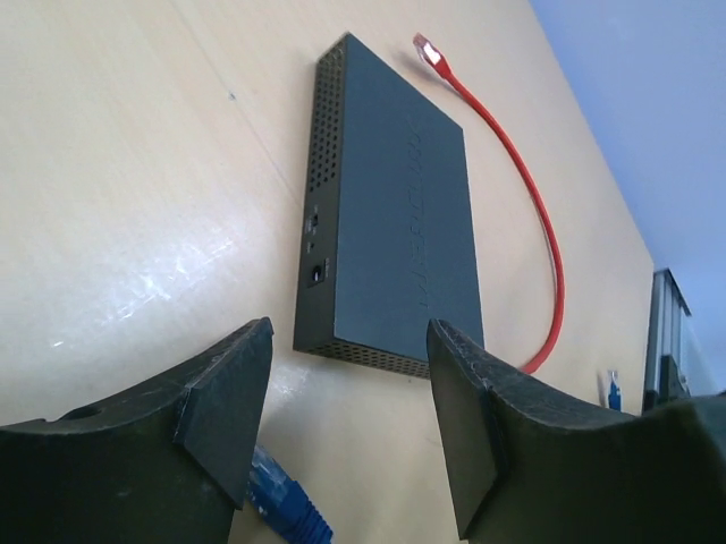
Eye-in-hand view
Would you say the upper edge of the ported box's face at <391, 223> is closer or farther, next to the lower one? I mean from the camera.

Farther.

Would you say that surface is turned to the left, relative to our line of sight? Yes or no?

No.

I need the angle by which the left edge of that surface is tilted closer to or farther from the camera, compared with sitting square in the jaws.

Closer by 44°.

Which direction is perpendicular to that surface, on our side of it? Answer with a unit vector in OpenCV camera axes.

[0.69, -0.28, -0.67]

